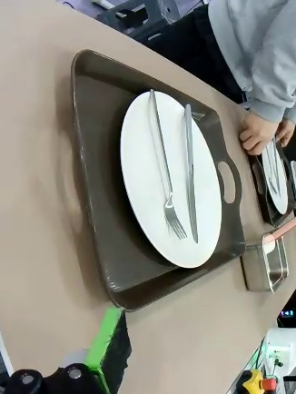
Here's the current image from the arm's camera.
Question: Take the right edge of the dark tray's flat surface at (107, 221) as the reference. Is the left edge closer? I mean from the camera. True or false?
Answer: True.

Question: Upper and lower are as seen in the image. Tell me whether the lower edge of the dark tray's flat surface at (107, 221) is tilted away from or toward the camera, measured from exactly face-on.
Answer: Toward.

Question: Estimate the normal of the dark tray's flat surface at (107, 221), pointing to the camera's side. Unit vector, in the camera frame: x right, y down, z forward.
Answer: (0.74, -0.19, -0.64)

